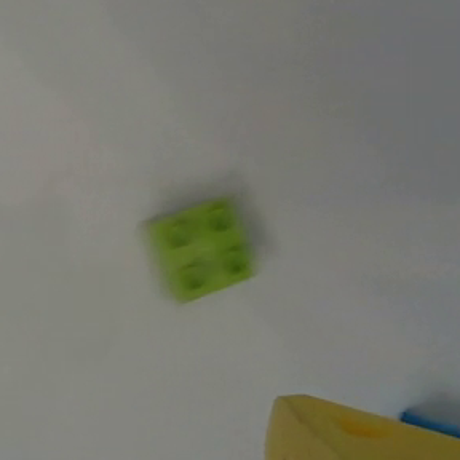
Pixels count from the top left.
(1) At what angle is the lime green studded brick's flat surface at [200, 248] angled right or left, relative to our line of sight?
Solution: Right by 11 degrees.
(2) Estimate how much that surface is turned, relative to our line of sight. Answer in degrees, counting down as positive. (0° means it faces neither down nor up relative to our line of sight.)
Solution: 0
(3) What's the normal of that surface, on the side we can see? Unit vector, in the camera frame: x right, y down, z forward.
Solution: x=0.24, y=-0.04, z=-0.97
